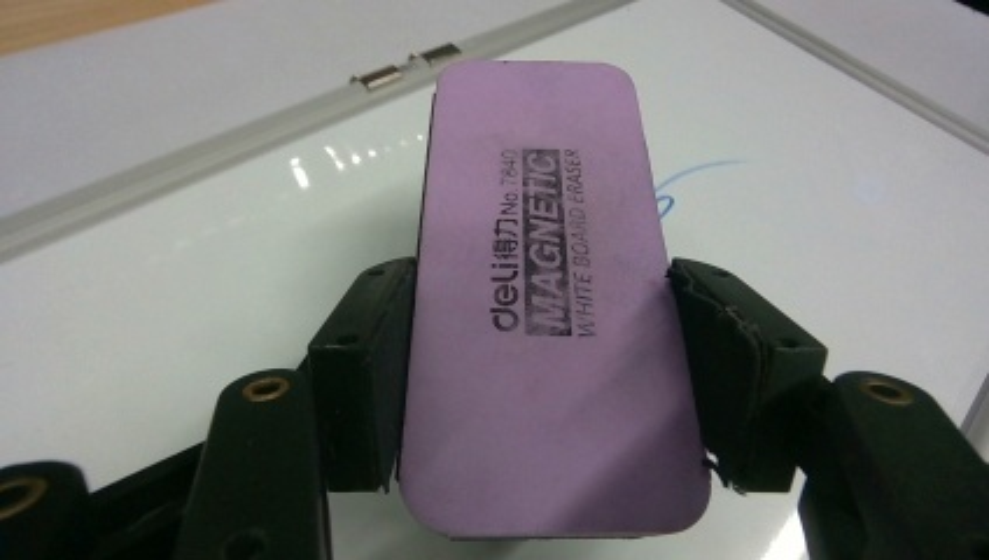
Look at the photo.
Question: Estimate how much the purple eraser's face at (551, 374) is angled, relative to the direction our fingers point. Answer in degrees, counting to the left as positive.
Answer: -2

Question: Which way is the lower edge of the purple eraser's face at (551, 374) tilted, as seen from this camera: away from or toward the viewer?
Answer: toward

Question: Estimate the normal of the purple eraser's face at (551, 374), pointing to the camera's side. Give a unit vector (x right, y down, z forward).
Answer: (0.03, -0.39, -0.92)

